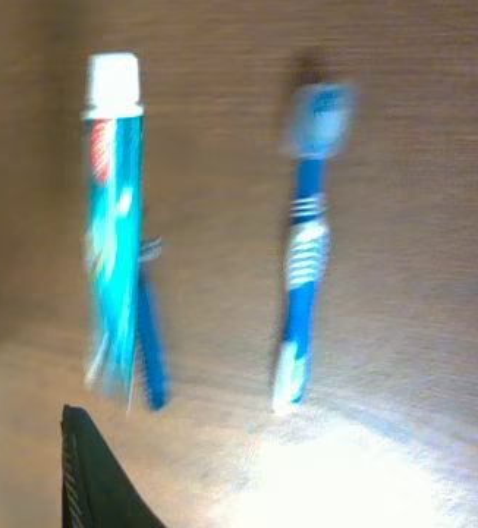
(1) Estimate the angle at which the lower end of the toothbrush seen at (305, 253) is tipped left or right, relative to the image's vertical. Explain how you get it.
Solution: Ends: lower (288, 415); upper (322, 83)
Result: left by 6°
